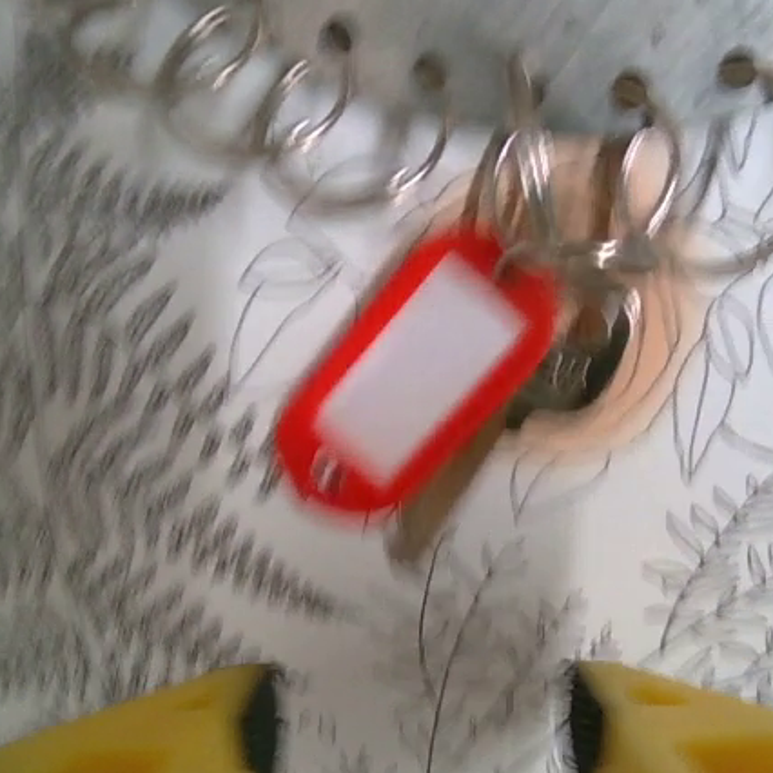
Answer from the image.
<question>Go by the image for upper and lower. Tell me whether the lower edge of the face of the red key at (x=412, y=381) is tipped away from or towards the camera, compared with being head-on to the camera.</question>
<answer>away from the camera</answer>
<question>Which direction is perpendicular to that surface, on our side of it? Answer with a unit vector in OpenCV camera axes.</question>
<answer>(-0.16, 0.29, -0.94)</answer>
